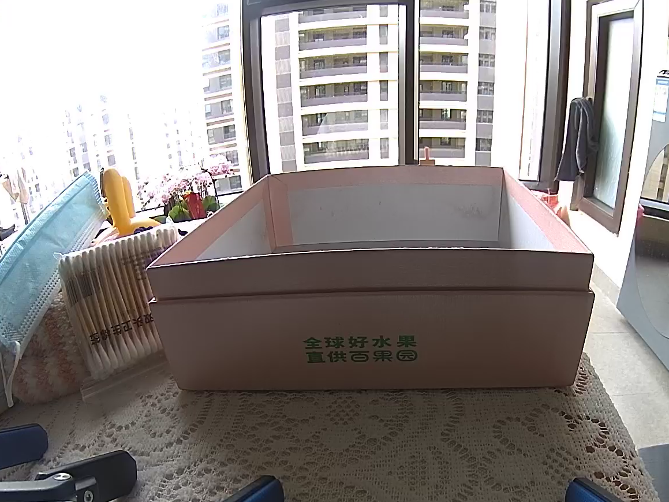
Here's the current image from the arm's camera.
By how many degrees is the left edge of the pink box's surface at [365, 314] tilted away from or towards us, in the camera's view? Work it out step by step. Normal (right, down, forward): [-0.16, 0.32, -0.93]
Result: 6° away
